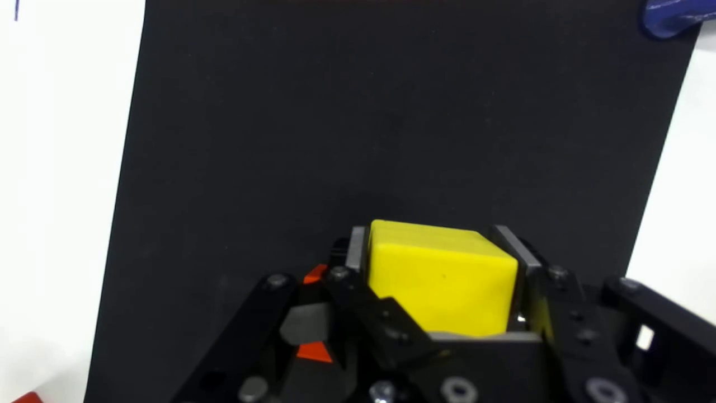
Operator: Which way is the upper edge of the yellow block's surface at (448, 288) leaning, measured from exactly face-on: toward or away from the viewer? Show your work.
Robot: Normal (right, down, forward): [-0.08, 0.22, -0.97]
Result: Toward
